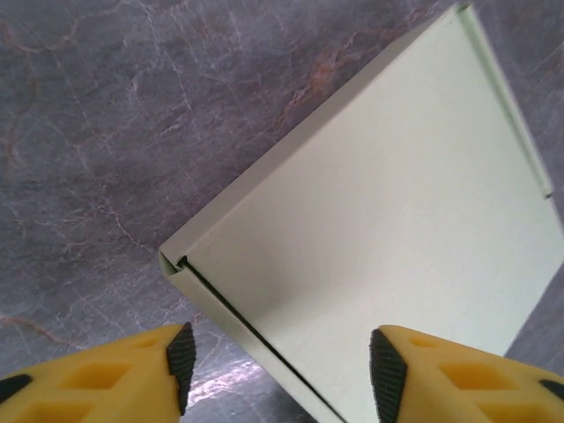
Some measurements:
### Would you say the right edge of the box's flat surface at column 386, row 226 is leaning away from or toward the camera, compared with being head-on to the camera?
away

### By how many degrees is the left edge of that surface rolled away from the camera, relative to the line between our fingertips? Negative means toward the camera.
-25

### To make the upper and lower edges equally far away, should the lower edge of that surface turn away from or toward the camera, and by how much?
turn it 7 deg toward the camera

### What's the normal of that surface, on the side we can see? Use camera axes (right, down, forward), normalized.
x=0.42, y=0.06, z=-0.91

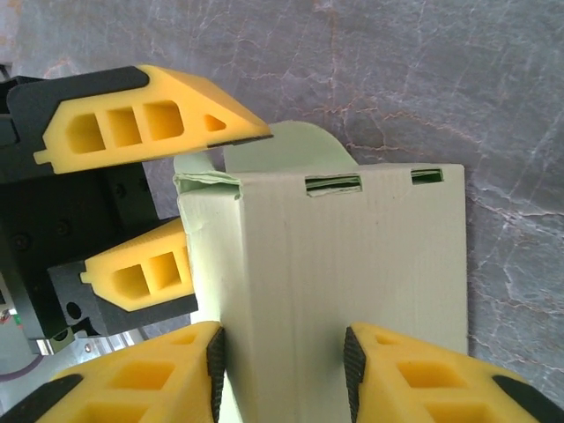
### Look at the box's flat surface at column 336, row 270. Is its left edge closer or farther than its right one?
closer

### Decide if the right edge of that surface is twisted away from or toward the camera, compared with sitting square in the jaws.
away

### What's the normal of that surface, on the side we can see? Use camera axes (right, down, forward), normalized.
x=0.58, y=0.02, z=-0.81

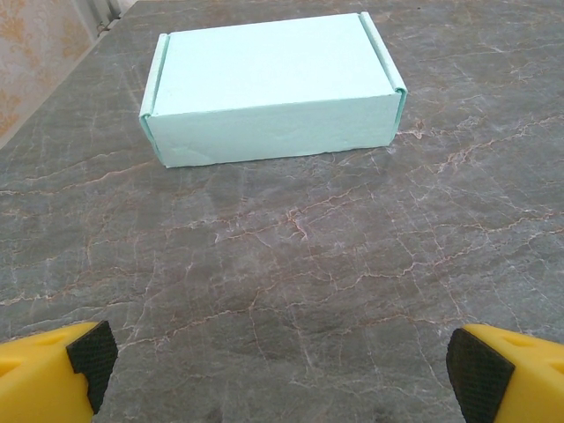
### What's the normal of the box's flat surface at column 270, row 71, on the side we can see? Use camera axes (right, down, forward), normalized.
x=-0.05, y=-0.59, z=-0.80

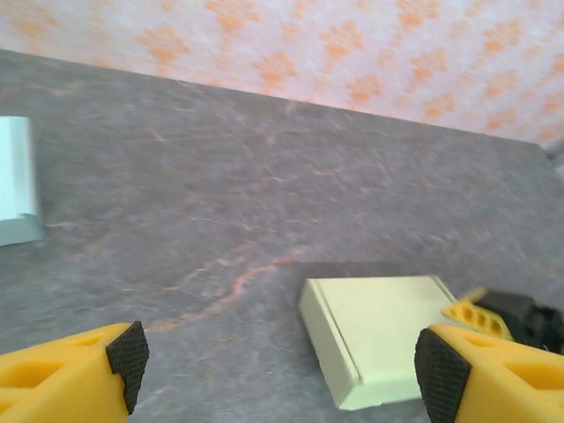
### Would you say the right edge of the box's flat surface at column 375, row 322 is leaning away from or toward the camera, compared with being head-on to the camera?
away

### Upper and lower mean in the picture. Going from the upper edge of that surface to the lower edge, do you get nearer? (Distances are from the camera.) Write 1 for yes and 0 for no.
1

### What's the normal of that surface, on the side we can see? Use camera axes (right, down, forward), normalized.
x=0.23, y=-0.82, z=-0.53

